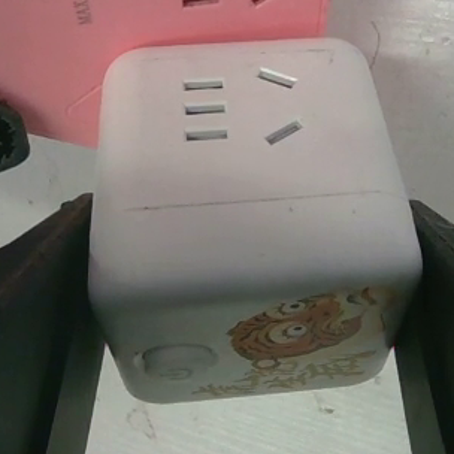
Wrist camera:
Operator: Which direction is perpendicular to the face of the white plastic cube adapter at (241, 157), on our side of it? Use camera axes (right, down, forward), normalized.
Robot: x=-0.04, y=-0.54, z=-0.84
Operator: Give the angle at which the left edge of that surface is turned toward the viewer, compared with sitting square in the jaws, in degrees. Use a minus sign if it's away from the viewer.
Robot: 0
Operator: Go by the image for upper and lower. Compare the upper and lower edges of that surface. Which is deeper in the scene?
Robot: upper
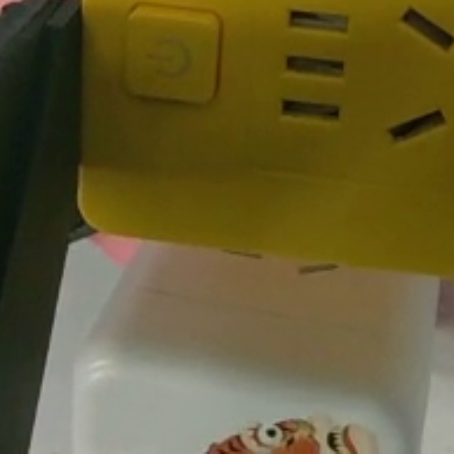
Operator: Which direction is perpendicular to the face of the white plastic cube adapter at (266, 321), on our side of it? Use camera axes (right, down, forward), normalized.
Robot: x=0.00, y=-0.74, z=-0.67
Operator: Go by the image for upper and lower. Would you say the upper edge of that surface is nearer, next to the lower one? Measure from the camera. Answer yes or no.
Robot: no
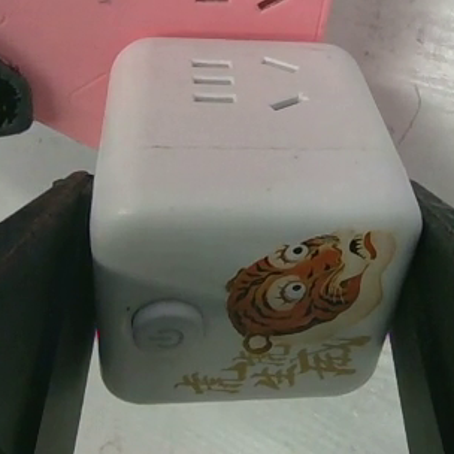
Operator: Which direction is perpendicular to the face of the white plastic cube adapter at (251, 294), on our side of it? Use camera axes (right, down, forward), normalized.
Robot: x=0.05, y=0.65, z=-0.76
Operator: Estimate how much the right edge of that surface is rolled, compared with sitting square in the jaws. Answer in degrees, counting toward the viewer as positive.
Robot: -5
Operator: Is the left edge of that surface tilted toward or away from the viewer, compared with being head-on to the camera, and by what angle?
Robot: 7 deg toward
